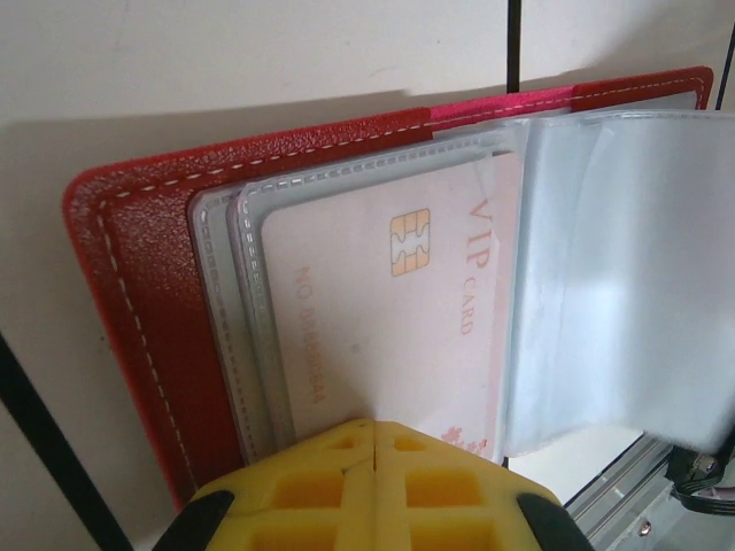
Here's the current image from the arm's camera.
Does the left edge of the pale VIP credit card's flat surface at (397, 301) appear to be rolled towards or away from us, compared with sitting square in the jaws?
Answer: towards
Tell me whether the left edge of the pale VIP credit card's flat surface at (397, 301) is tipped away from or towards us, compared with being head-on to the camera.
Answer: towards
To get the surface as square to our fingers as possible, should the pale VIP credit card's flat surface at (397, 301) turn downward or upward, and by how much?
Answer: turn it down by 4 degrees
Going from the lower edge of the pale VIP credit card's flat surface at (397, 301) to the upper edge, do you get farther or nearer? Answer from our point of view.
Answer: nearer
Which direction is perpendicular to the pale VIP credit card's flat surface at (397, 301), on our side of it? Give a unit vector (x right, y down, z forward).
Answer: (0.55, 0.31, -0.78)
